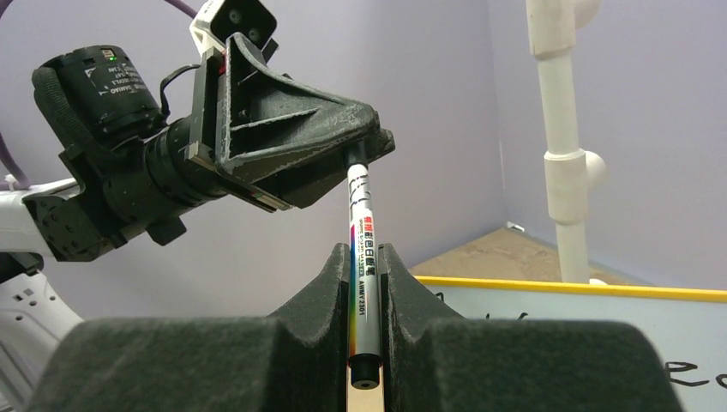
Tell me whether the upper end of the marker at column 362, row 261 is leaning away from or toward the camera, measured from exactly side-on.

away from the camera

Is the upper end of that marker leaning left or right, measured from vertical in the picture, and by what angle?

2 deg left

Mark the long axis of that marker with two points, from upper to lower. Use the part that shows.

column 357, row 142 and column 367, row 389

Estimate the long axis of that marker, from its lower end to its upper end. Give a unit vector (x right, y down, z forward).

x=-0.03, y=-0.61, z=0.79

